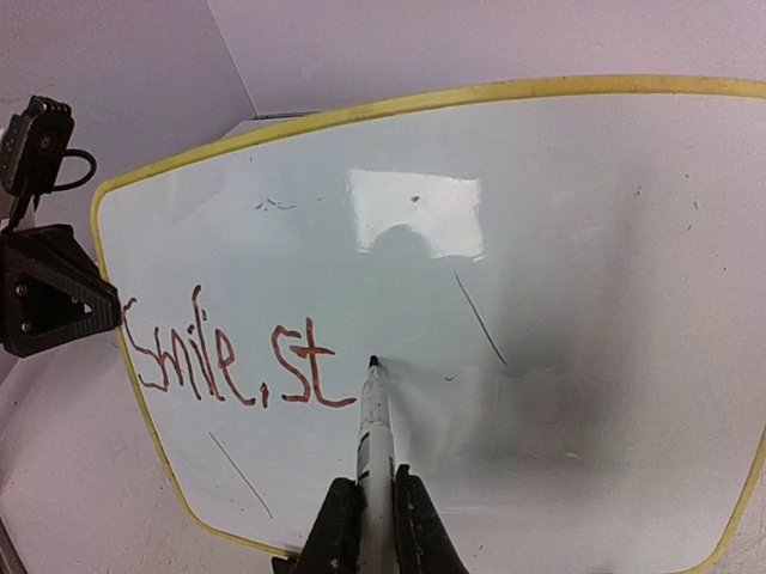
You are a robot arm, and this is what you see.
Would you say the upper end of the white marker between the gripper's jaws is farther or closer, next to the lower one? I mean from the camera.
Farther.
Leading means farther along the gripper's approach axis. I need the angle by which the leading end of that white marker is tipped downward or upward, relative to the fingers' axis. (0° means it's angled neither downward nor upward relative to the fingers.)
Down by 12 deg.
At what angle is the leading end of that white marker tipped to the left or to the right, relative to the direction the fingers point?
Left by 1 deg.
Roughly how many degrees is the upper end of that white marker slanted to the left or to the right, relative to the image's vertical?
Left by 2 deg.
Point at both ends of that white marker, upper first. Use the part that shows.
(373,356) and (379,573)
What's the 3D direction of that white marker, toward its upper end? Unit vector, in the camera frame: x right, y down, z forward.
(-0.03, -0.24, 0.97)
